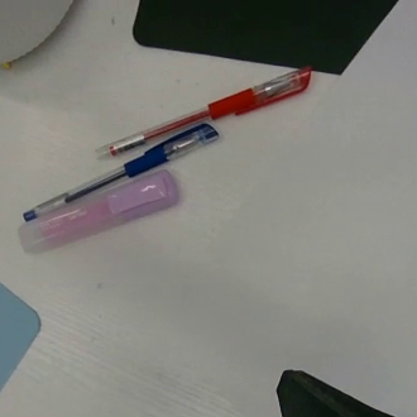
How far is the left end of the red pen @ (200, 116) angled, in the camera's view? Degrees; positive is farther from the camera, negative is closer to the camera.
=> 4
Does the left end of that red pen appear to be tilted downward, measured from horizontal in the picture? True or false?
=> true
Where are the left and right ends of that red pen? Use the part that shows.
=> (97, 153) and (313, 76)
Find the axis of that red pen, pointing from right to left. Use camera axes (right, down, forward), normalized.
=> (-0.96, 0.28, 0.10)
